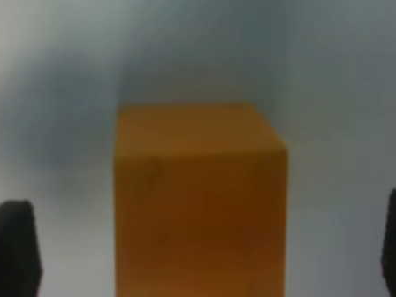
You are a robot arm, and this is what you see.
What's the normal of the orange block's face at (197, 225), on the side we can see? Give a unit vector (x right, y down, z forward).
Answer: [0.11, 0.27, -0.96]
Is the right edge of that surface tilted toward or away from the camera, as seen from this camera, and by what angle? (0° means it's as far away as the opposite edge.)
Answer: Away by 7°
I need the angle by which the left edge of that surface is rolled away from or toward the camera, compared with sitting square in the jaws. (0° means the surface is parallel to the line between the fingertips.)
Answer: Toward by 5°
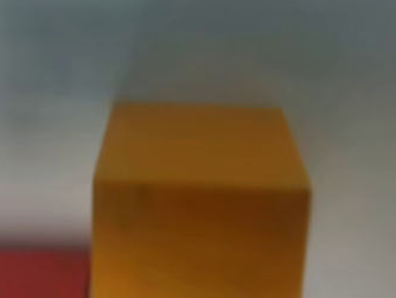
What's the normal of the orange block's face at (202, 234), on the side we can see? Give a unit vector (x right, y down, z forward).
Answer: [0.00, 0.33, -0.94]
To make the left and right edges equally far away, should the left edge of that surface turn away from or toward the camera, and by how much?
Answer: 0°
